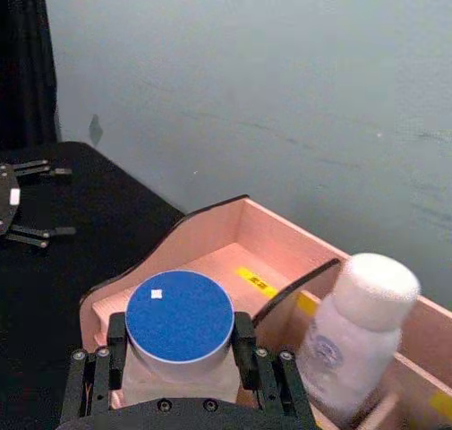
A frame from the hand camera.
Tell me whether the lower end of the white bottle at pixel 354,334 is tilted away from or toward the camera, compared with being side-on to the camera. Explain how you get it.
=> Ends: lower 317,411; upper 390,258
Axis, upper to lower (right, down, forward): (-0.19, 0.89, 0.42)
Result: Away from the camera
